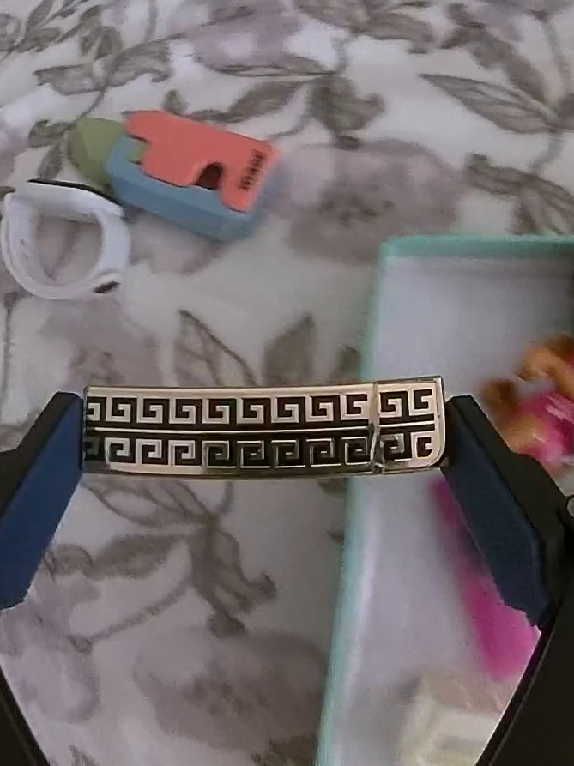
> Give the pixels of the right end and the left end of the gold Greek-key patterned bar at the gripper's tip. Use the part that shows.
column 445, row 422 and column 83, row 430
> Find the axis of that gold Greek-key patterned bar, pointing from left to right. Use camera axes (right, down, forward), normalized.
x=1.00, y=-0.04, z=-0.05
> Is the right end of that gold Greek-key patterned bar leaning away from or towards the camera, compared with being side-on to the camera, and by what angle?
Towards by 6°
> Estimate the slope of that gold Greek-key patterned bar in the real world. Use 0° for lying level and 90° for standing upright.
4°
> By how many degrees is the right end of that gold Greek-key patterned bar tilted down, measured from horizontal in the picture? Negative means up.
-1
